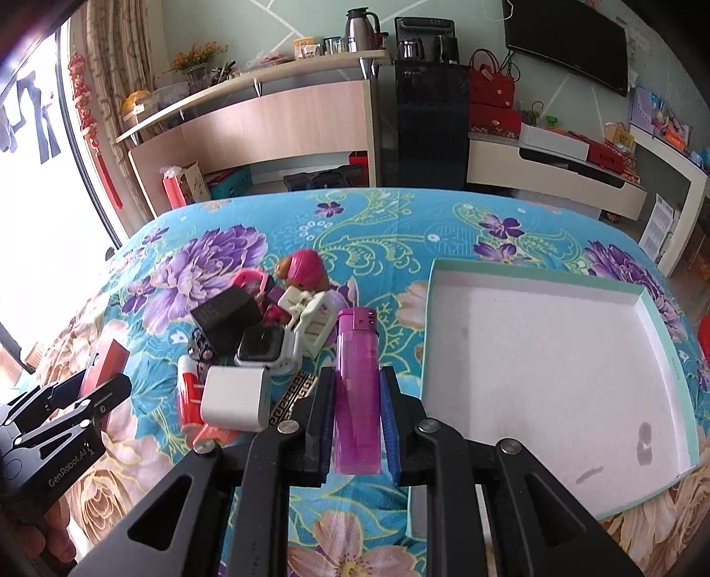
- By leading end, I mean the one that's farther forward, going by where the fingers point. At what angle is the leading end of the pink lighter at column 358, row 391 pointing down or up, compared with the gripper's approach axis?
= Up by 45°
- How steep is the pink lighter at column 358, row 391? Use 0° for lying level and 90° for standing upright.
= 11°
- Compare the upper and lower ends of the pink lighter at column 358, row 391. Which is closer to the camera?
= Lower
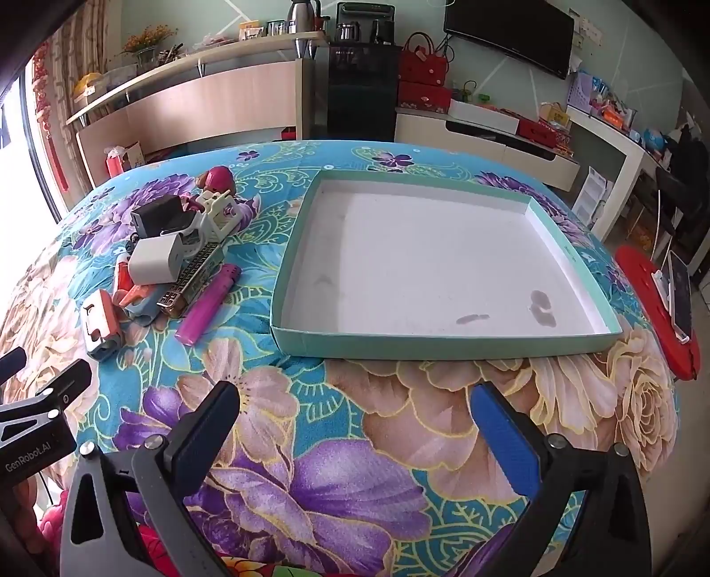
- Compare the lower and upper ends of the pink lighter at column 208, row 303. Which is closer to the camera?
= Lower
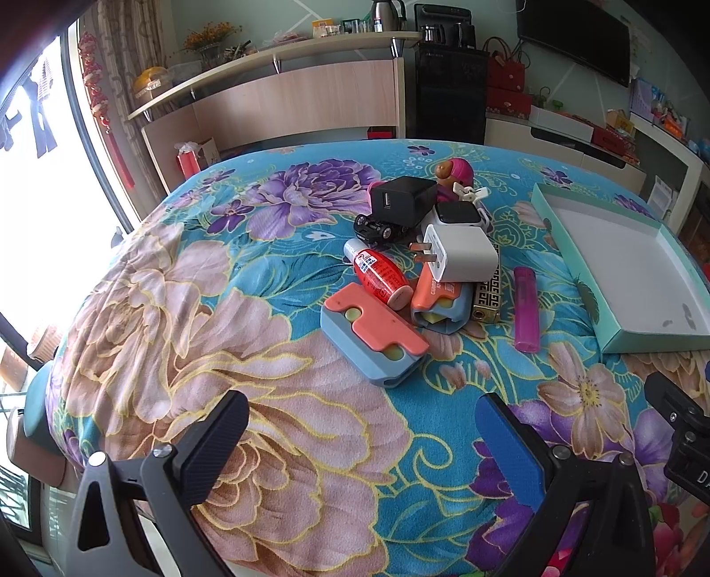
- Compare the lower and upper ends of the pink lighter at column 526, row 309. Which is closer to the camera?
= Lower
